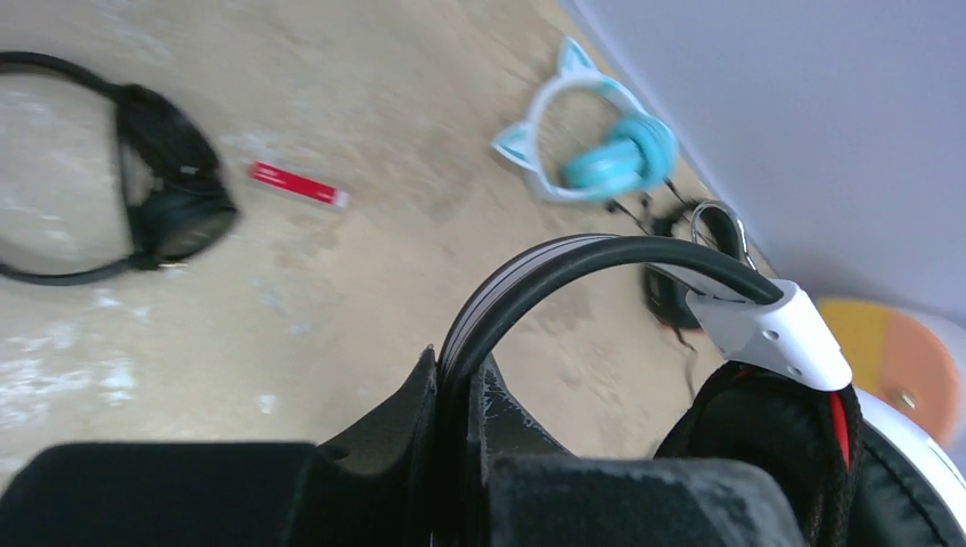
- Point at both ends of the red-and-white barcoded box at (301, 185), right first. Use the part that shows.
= (348, 202) and (251, 168)
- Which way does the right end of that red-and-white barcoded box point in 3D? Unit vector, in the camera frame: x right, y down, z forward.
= (0.82, 0.26, 0.51)
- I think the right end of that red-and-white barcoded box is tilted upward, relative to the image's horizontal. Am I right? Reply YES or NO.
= NO
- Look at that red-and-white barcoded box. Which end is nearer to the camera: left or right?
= the left end
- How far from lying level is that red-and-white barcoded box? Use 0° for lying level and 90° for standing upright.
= 1°
